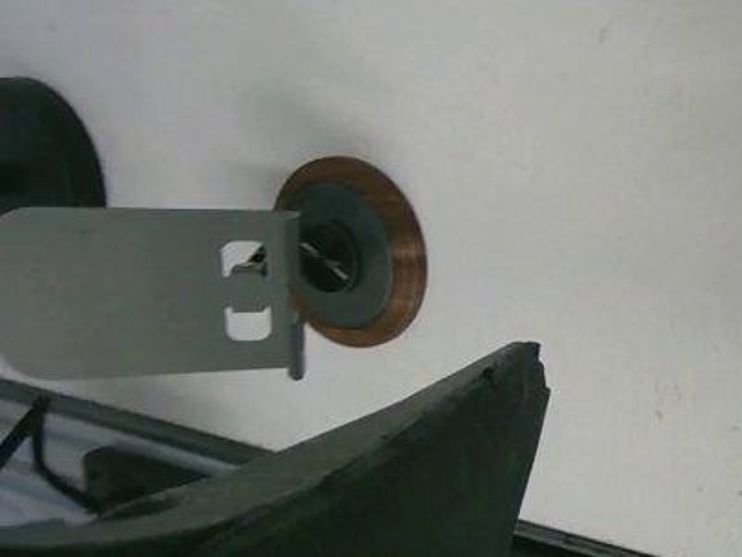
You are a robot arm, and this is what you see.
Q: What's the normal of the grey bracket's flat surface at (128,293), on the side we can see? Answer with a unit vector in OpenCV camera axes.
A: x=-0.02, y=0.28, z=-0.96
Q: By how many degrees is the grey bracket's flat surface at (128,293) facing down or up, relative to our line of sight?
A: 18° down
